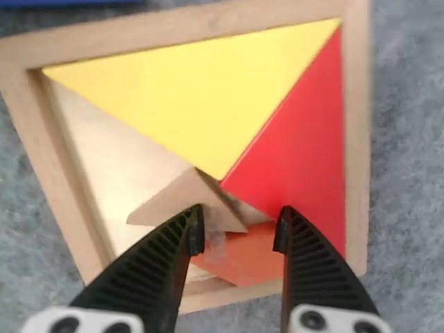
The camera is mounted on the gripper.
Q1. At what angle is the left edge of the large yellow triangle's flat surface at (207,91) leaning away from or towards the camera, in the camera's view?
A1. 3° towards the camera.

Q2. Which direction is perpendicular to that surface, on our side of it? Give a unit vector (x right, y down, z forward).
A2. [0.09, 0.33, -0.94]

